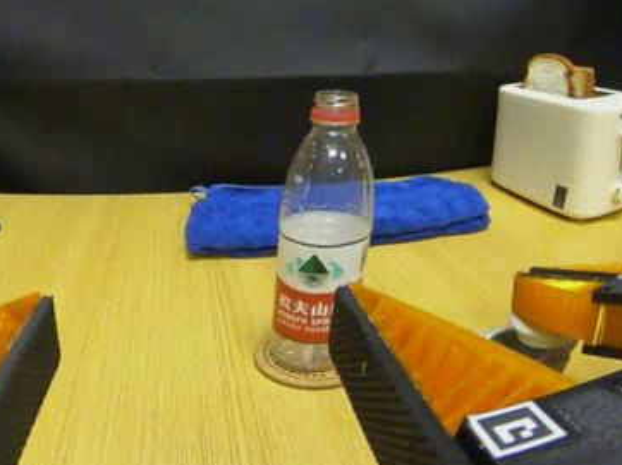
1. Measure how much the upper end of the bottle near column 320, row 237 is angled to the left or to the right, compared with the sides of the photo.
11° right
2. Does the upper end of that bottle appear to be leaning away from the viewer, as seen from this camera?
no
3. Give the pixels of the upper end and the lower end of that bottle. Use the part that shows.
column 344, row 90 and column 285, row 383
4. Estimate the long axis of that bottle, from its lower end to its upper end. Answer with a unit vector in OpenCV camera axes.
[0.15, -0.93, -0.33]
